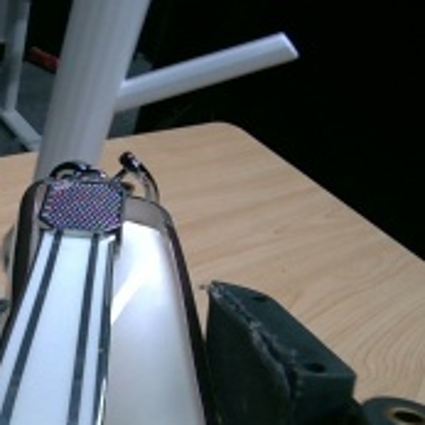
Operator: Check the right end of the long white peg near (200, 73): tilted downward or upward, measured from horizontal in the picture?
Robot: Up
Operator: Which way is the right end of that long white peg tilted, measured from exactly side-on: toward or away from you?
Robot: Toward
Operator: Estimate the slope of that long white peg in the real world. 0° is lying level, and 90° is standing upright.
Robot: 36°
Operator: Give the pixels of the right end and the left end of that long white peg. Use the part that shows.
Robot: (295, 44) and (114, 99)
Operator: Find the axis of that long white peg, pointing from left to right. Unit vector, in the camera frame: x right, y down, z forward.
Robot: (0.97, -0.16, -0.20)
